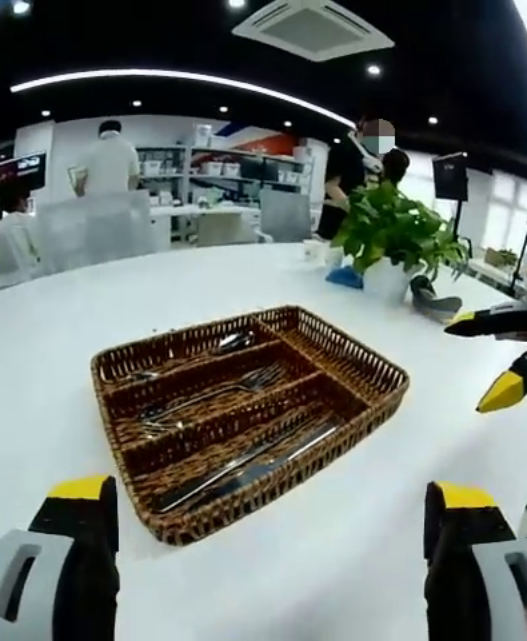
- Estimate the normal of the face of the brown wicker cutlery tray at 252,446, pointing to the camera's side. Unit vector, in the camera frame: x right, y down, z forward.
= x=0.10, y=-0.88, z=-0.47
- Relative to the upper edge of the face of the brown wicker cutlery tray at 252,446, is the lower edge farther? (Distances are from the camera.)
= no
